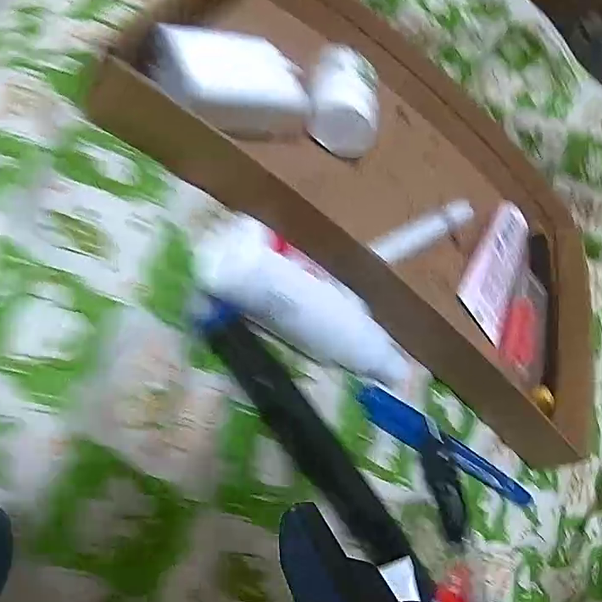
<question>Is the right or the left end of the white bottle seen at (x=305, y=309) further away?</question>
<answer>the right end</answer>
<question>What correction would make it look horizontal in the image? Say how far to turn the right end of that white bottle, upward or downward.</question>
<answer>turn it upward by 33 degrees</answer>
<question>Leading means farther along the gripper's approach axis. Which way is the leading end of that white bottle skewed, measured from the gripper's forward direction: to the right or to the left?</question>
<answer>to the right</answer>
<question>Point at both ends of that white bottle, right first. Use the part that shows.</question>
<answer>(x=406, y=378) and (x=201, y=245)</answer>
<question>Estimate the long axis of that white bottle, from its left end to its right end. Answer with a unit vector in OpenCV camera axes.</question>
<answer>[0.70, 0.45, 0.56]</answer>
